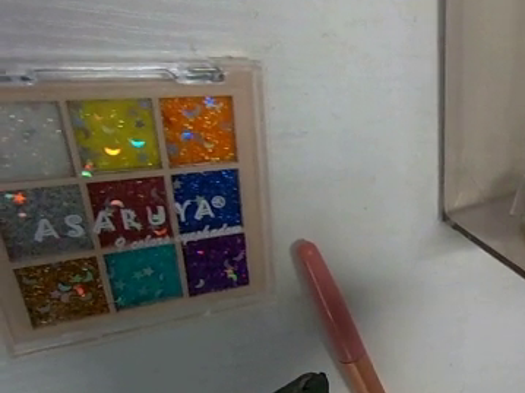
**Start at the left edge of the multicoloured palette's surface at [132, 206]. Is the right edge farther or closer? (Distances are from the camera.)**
farther

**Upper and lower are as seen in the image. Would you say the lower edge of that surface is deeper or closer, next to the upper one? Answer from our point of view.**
deeper

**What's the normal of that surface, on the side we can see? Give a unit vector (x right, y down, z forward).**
x=0.31, y=0.32, z=-0.90

